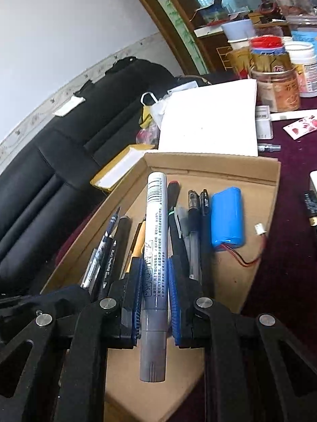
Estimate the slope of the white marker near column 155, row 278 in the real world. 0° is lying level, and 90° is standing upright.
4 deg.
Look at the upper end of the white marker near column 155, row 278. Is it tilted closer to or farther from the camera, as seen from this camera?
Farther from the camera.
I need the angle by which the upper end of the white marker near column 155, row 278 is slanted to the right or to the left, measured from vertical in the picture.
1 deg to the right.
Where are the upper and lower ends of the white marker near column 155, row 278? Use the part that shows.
column 157, row 172 and column 153, row 382
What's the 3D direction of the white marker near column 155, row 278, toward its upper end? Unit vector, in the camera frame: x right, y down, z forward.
(0.01, -0.81, 0.58)
